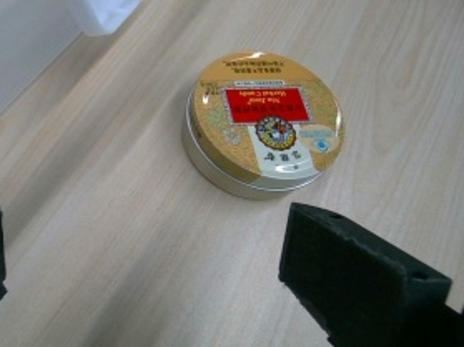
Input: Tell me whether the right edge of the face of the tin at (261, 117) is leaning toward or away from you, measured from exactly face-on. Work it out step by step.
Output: Normal (right, down, forward): (0.37, -0.45, -0.82)
Result: away
